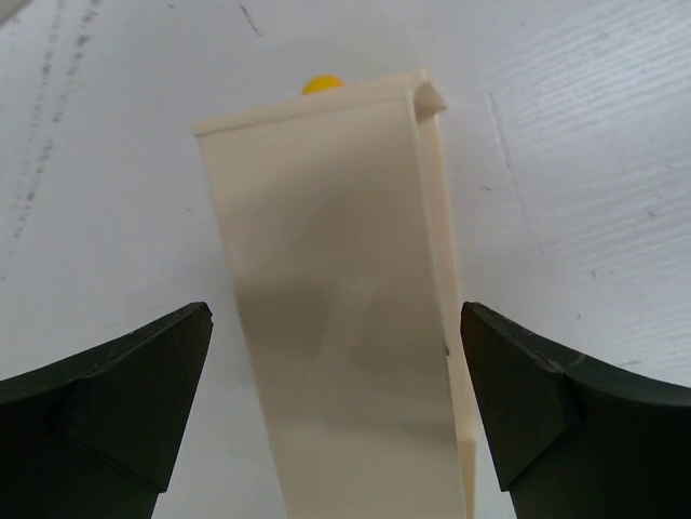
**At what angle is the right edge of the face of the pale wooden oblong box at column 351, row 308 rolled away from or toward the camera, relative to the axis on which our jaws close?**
Toward by 15°

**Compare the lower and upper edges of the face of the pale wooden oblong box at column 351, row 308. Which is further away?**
Lower

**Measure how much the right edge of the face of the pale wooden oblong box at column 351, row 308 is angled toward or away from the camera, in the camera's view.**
Toward by 16°

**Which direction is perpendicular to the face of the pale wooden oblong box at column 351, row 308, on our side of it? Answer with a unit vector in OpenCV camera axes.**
[-0.26, 0.26, -0.93]

